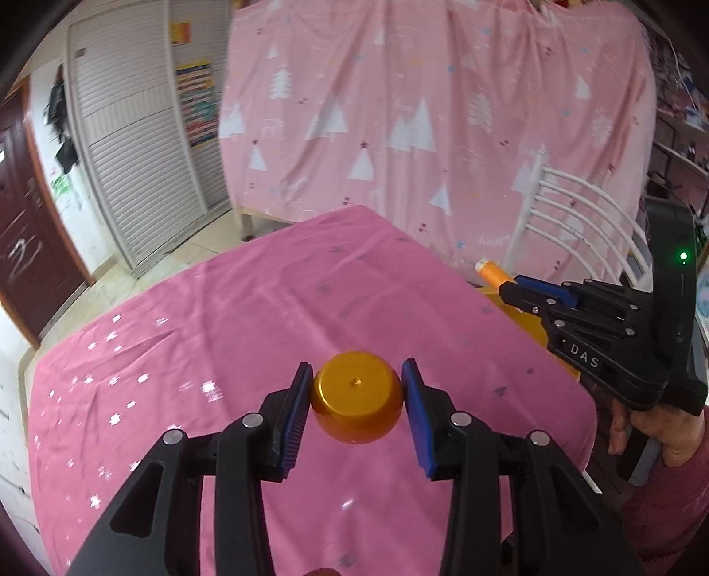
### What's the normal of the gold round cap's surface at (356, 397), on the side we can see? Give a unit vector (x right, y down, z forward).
[-0.02, -0.71, -0.71]

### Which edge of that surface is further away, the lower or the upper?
upper

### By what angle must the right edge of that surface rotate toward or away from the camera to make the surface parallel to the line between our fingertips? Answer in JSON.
{"turn": "away", "degrees": 2}

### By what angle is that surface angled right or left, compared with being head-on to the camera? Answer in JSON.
{"direction": "left", "degrees": 1}

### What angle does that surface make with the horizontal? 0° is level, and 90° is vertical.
2 degrees

